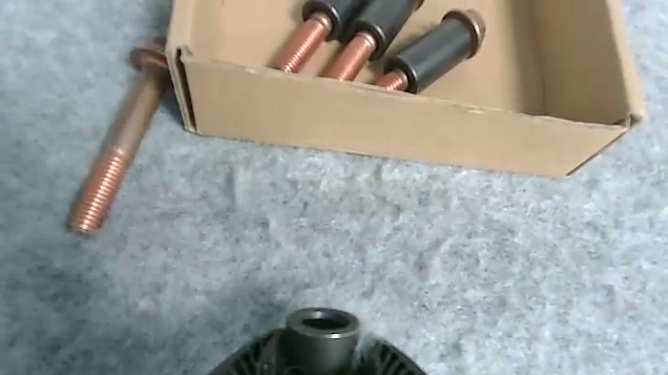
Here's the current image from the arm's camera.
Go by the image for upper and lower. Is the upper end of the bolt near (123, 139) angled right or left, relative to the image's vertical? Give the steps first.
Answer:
Ends: upper (166, 42); lower (80, 234)
Result: Right
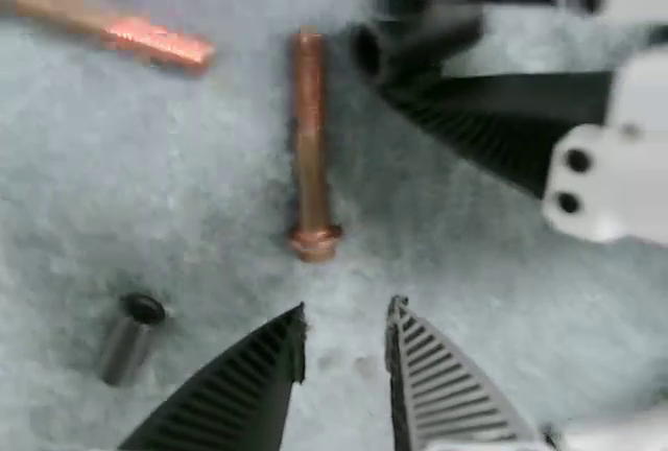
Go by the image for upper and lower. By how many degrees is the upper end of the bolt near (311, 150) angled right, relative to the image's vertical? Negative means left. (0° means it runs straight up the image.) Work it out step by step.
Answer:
Ends: upper (306, 26); lower (316, 261)
Result: -2
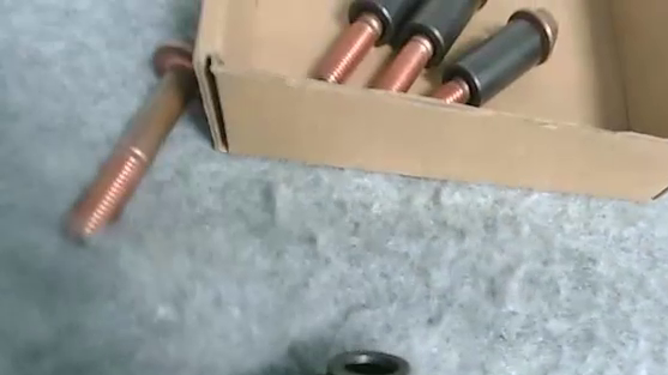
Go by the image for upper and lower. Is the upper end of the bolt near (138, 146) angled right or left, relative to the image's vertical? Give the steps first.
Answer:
Ends: upper (196, 53); lower (80, 240)
Result: Right
